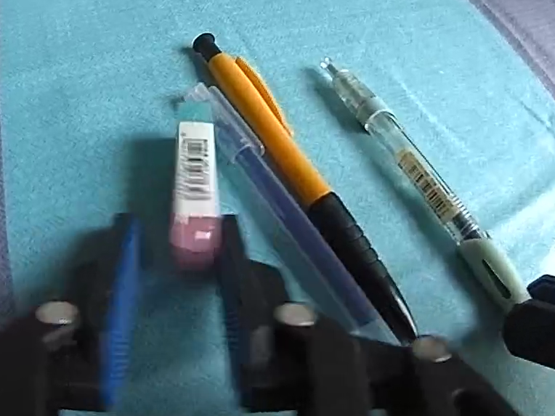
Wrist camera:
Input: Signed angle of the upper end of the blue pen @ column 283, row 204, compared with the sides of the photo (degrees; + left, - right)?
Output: 35
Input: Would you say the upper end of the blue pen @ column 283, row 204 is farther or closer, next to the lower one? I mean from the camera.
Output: Farther.
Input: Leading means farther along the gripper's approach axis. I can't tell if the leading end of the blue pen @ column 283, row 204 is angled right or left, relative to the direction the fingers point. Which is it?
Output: Left.
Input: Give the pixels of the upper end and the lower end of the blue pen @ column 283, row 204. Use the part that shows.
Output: column 197, row 84 and column 367, row 325
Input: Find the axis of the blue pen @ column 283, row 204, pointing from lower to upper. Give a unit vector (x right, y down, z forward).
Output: [-0.55, -0.79, 0.28]
